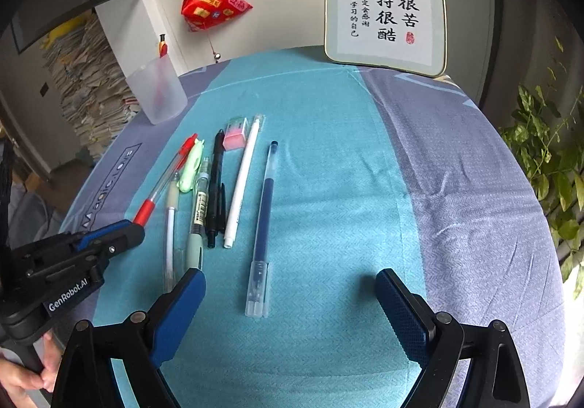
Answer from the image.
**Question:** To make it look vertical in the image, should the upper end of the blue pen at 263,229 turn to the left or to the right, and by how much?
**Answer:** Turn it 6° left.

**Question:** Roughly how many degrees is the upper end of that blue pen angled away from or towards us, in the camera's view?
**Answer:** 36° away.

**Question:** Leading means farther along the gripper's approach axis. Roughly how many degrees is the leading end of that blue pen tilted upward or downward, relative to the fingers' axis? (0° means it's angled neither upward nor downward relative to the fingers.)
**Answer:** 39° up.

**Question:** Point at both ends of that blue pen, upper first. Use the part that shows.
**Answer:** 274,141 and 254,317

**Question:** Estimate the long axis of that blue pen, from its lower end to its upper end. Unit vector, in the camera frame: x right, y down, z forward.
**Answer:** (0.03, -0.80, 0.60)

